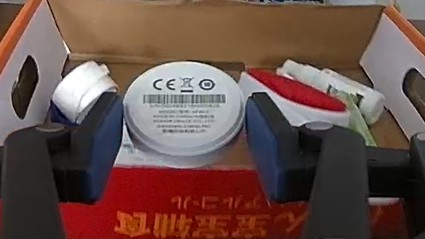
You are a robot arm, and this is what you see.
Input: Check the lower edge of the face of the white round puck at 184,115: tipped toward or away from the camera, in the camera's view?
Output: toward
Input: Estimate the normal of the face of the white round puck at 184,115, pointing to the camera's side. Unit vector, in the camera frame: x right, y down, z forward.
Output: (0.02, -0.64, -0.77)
